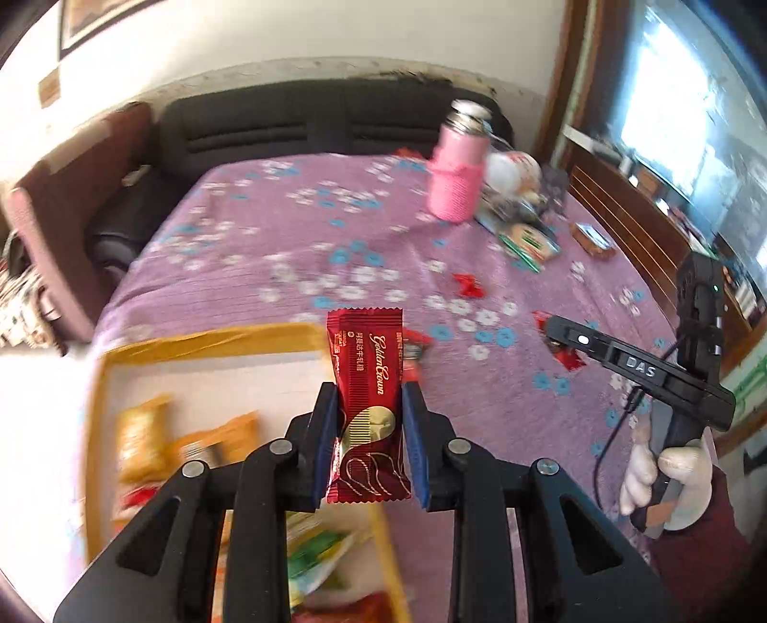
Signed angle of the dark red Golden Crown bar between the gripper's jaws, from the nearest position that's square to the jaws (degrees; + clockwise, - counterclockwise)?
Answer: -1
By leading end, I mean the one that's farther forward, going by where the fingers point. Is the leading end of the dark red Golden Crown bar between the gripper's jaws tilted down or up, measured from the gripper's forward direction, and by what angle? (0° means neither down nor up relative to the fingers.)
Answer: Up by 55°
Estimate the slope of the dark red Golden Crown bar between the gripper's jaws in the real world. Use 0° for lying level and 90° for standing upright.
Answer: 19°
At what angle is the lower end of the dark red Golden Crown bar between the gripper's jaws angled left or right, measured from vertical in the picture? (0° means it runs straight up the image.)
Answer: Right by 1°
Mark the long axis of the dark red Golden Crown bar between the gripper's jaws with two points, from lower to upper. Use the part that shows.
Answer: (x=369, y=504) and (x=367, y=307)
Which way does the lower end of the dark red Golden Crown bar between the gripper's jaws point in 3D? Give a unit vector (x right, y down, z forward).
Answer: [0.03, 0.94, -0.35]
